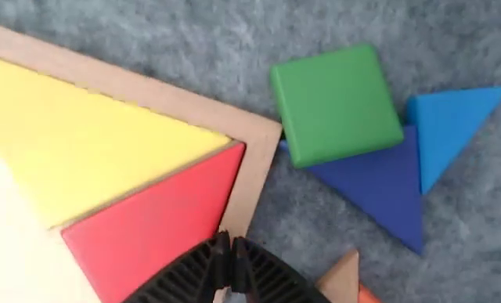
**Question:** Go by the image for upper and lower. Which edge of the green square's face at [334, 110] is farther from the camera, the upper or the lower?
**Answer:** Upper

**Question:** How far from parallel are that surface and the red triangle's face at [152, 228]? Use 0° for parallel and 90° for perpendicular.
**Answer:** 18 degrees

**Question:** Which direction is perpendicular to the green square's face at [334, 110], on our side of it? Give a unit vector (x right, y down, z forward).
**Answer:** x=-0.02, y=-0.25, z=-0.97

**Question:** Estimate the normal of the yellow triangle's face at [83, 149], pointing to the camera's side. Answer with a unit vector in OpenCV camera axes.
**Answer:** x=0.05, y=0.00, z=-1.00

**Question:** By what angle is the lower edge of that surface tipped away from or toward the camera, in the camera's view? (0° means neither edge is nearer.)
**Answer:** 0 degrees

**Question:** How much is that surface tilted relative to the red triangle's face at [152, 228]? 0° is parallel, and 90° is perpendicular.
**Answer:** 2 degrees

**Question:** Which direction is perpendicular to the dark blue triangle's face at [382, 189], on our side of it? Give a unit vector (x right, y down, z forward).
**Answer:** x=0.03, y=0.03, z=-1.00

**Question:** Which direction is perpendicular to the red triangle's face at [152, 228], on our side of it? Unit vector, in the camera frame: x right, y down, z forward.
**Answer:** x=0.06, y=0.04, z=-1.00

